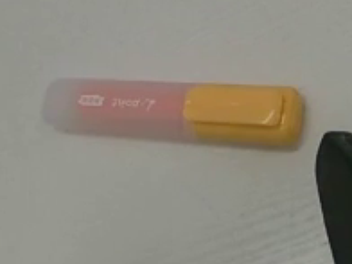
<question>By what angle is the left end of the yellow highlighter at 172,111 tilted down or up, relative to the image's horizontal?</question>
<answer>up by 3°</answer>
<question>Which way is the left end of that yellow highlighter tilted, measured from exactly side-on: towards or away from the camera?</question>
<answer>away</answer>
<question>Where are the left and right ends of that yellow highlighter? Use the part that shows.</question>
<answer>44,104 and 302,118</answer>
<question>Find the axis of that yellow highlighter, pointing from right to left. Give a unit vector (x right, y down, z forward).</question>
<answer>(-0.82, -0.06, 0.57)</answer>
